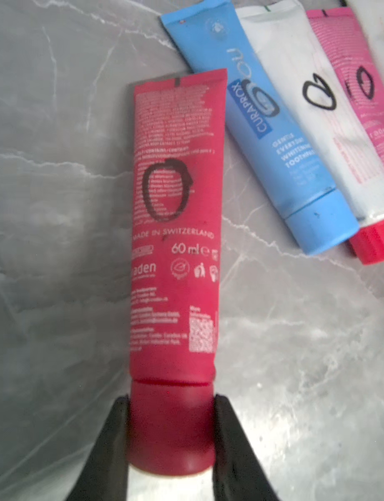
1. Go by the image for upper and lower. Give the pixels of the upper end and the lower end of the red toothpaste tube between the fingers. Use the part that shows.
(180, 67) and (170, 475)
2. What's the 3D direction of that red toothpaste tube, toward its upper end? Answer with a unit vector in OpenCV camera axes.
x=0.01, y=-0.97, z=0.24
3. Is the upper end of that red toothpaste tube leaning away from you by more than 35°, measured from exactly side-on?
no
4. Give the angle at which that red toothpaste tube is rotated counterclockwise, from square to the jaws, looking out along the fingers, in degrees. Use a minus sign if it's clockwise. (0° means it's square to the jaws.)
-2
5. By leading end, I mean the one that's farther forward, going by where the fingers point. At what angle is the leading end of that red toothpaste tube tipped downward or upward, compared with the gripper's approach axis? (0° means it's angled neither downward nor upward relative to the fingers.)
49° upward
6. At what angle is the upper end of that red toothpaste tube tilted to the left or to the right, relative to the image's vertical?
1° to the right
